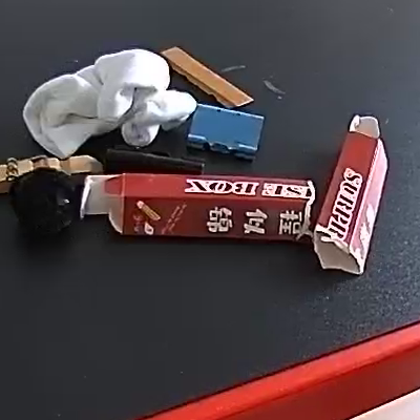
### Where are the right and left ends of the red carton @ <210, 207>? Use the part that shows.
<313, 213> and <107, 203>

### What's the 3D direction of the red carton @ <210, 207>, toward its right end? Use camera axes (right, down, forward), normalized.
[0.99, 0.06, 0.15]

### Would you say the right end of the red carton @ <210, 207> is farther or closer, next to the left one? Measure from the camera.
Farther

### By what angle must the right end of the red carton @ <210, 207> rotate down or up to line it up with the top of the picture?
Turn it 3 degrees up

